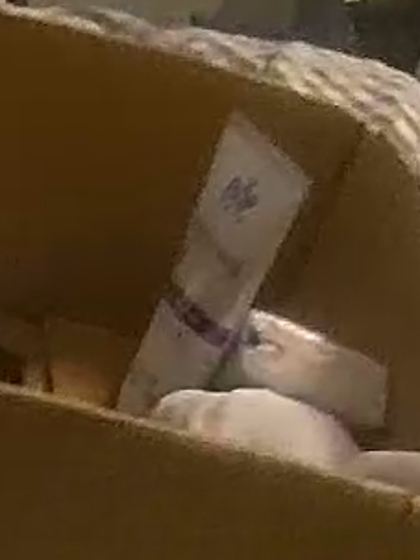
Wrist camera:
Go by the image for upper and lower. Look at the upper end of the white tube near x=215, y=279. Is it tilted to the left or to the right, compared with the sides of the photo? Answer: Right.
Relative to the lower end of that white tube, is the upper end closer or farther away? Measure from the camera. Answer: Closer.
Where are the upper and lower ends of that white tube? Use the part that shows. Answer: x=278, y=136 and x=145, y=420
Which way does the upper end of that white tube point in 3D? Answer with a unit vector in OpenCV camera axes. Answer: (0.43, -0.82, -0.38)
